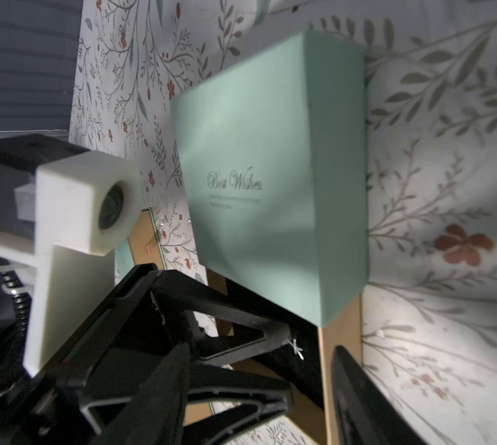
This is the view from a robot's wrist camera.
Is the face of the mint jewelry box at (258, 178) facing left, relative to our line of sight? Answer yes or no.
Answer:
yes
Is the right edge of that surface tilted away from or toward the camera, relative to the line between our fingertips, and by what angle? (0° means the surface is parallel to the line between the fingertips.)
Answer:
45° toward the camera
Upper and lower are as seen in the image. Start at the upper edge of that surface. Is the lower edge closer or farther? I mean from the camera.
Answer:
farther
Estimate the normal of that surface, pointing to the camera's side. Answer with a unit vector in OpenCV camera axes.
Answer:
x=-0.75, y=0.24, z=-0.62
